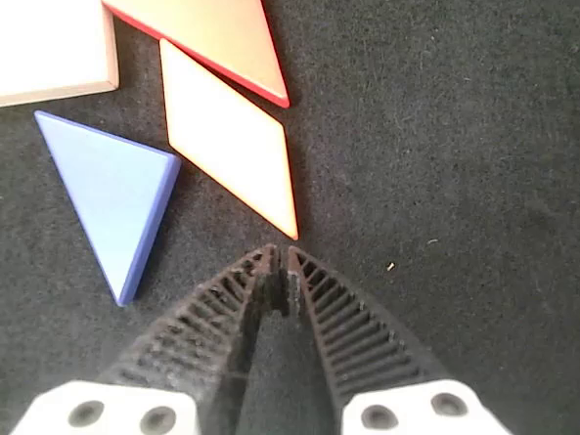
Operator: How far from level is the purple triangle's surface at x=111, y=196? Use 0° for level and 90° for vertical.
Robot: 3°.
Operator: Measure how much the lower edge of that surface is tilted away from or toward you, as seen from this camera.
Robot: 3° toward.
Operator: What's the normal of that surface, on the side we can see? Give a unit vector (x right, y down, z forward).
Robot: x=-0.05, y=0.00, z=-1.00
